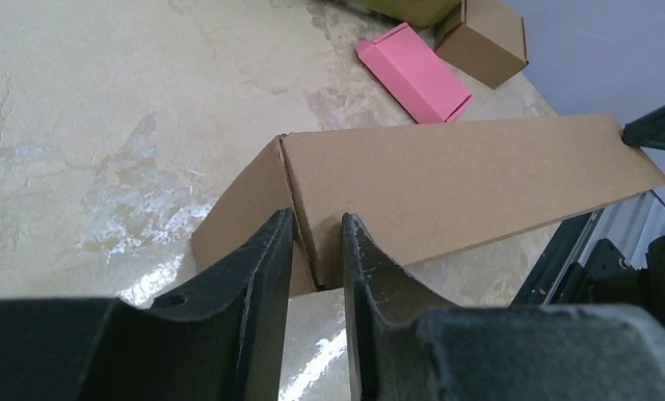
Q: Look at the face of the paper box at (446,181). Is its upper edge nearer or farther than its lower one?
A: Farther.
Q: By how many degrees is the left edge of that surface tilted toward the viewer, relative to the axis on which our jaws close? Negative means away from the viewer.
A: 23
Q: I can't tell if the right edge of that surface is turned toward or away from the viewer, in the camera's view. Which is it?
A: Away from the viewer.
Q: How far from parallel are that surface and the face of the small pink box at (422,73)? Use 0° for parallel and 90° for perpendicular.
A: 4°.
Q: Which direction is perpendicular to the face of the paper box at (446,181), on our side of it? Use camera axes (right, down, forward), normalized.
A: (0.39, -0.38, -0.84)
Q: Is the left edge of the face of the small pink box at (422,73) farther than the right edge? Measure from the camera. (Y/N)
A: N
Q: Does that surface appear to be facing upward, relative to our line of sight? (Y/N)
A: Y
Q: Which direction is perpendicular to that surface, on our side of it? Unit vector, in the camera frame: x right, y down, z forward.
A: (0.44, -0.35, -0.83)
